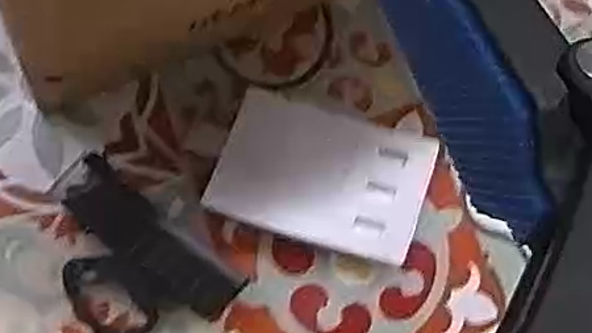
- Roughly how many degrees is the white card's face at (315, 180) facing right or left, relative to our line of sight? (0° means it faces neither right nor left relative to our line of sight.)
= Right by 13°
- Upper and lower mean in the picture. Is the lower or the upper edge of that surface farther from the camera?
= The upper edge
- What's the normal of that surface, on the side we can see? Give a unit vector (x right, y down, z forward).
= (0.20, -0.20, -0.96)
